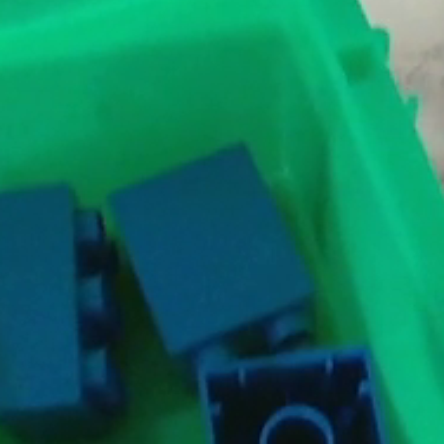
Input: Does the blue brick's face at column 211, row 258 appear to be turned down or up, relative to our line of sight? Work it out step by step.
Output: Normal (right, down, forward): [-0.10, -0.43, -0.90]
Result: Up.
